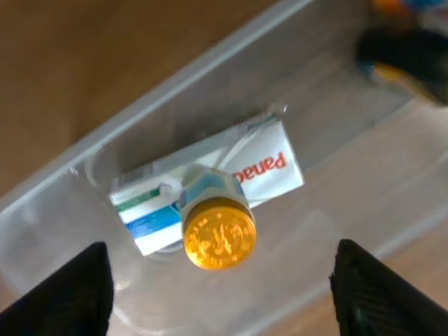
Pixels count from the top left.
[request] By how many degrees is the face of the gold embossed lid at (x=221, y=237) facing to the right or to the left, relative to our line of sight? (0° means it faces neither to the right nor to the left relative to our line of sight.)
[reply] 4° to the right.
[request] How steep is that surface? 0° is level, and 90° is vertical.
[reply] 4°.
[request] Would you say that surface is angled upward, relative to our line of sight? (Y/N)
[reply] N
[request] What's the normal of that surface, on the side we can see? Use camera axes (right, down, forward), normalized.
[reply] (0.07, 0.29, -0.95)
